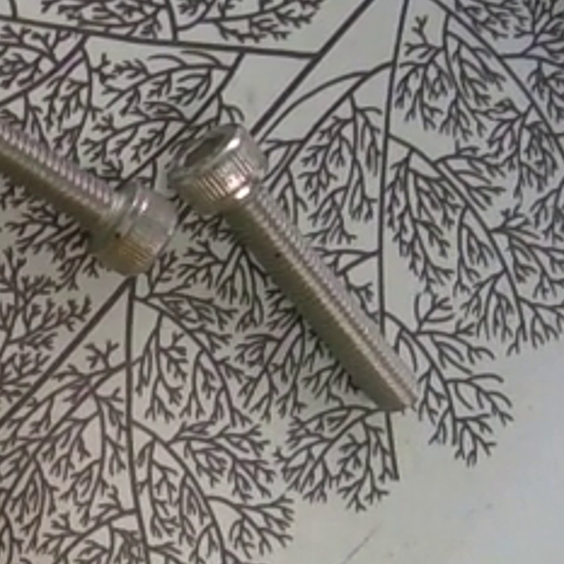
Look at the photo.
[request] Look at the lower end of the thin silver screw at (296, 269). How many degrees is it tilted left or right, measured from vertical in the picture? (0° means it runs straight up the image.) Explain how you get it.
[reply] Ends: lower (407, 407); upper (193, 141)
Result: 39 degrees right
